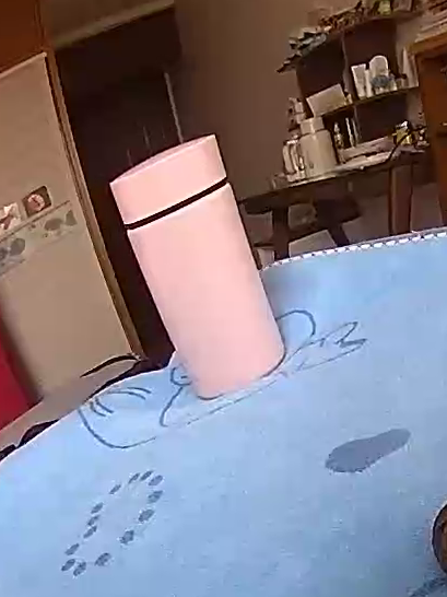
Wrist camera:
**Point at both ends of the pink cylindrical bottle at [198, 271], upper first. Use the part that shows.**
[161, 153] and [242, 390]

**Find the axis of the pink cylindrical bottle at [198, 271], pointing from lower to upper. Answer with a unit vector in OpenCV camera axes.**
[-0.36, -0.89, -0.27]

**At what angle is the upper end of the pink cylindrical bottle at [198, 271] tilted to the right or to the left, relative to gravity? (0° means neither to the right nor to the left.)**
To the right by 2°.

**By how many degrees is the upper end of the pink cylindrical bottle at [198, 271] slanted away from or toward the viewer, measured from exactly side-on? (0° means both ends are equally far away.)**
Toward the viewer by 13°.

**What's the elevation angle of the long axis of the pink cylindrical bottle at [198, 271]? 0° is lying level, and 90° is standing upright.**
86°.

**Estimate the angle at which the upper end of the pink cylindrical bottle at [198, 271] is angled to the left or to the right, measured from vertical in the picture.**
To the left by 19°.

